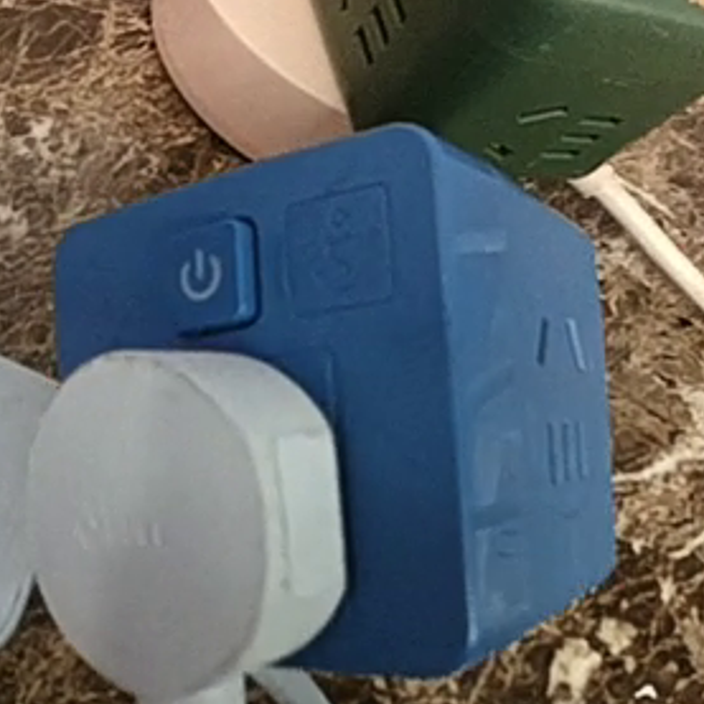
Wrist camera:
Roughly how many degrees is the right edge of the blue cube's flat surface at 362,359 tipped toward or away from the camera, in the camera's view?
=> 26 deg toward the camera.
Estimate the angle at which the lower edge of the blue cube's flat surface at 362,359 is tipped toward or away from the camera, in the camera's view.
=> 5 deg toward the camera.
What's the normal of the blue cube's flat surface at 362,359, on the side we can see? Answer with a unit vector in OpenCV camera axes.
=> x=-0.46, y=-0.08, z=-0.89
